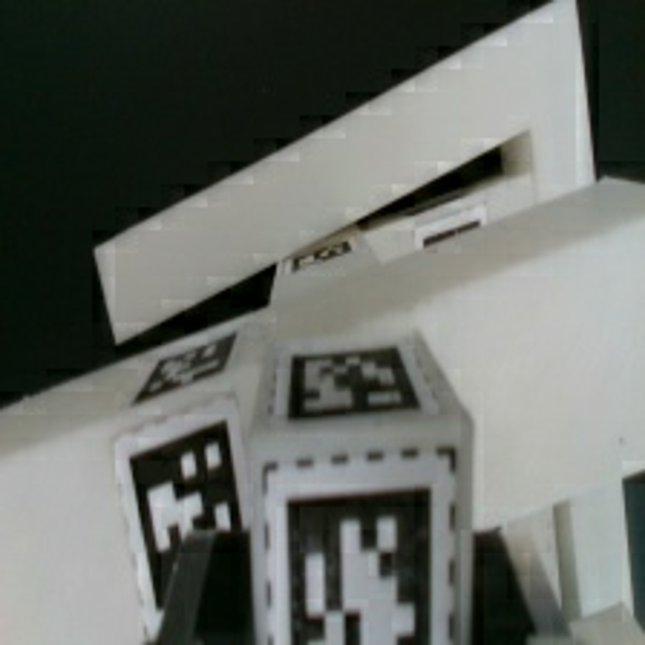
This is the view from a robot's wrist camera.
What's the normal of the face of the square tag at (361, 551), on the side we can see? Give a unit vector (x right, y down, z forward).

[0.03, 0.21, -0.98]

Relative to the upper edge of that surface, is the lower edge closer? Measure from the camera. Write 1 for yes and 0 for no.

0

